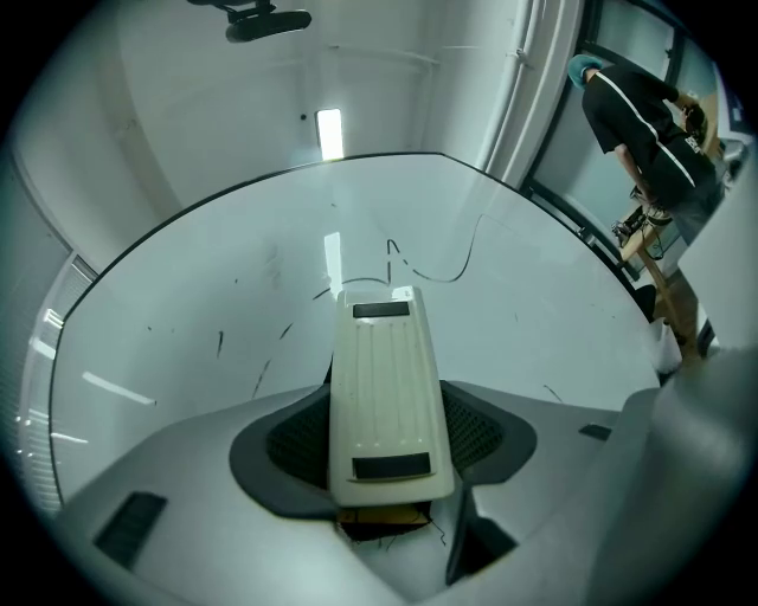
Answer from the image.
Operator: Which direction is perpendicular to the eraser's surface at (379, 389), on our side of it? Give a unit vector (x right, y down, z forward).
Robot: (0.02, -0.55, -0.83)
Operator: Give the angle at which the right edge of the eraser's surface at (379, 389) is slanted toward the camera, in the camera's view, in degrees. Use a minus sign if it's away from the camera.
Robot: -1
